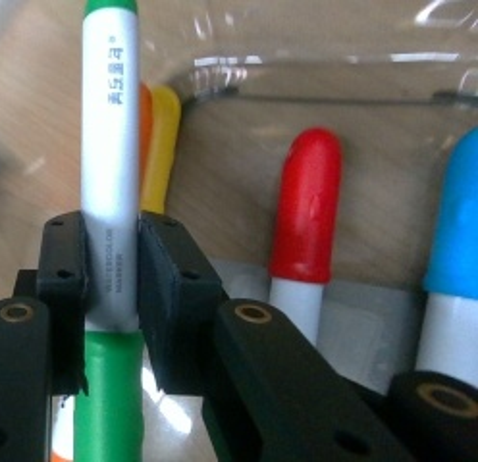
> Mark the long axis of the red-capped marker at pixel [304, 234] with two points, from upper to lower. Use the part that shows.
[315, 128] and [293, 339]
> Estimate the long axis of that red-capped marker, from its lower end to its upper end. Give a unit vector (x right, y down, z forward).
[0.09, -1.00, 0.01]
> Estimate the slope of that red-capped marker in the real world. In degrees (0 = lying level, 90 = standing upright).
1°
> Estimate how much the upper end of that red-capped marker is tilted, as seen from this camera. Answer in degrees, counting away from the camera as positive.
1
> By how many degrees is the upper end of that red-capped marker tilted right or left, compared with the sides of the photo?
6° right
